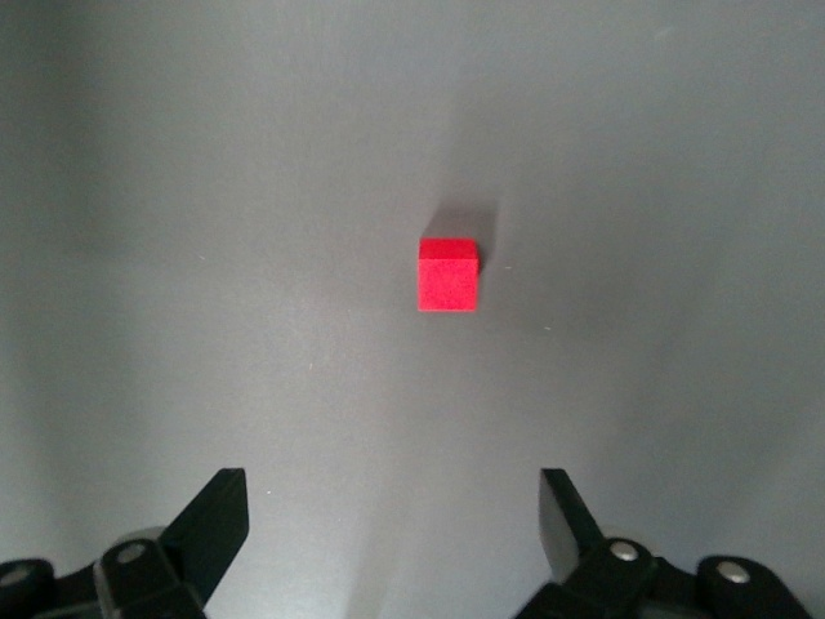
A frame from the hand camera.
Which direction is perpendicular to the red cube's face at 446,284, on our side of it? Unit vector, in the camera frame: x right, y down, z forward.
[-0.12, 0.41, -0.90]
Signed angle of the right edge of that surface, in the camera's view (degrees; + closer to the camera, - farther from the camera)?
4
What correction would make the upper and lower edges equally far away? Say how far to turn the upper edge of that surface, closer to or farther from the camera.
turn it 21° farther from the camera
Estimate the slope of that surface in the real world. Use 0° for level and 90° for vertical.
5°
